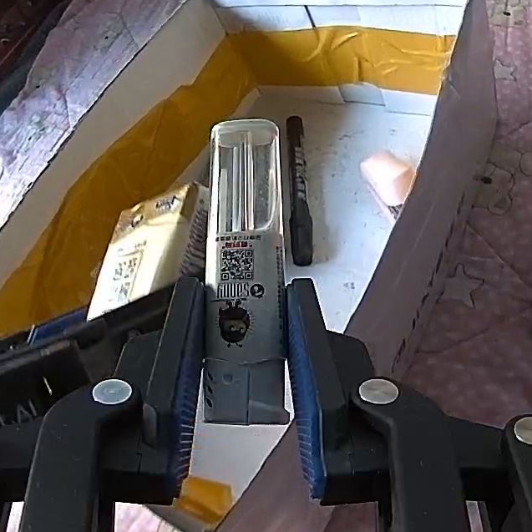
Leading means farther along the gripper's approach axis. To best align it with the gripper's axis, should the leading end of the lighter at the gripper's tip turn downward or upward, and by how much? Turn it 42° downward.
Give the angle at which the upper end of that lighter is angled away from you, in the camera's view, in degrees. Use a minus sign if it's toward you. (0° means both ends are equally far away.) 22
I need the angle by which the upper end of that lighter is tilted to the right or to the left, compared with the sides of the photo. 2° to the right.
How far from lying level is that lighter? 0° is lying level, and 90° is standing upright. 9°.
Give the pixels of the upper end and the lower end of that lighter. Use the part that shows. x=250, y=119 and x=238, y=423
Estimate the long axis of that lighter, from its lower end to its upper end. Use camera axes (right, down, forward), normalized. (0.02, -0.93, 0.36)
